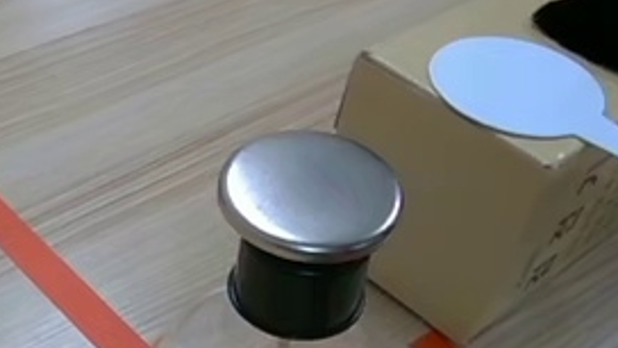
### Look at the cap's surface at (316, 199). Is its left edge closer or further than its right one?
closer

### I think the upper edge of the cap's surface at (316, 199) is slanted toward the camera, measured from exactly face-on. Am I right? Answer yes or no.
no

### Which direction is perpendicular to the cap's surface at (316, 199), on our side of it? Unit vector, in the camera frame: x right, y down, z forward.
(0.11, -0.72, -0.69)

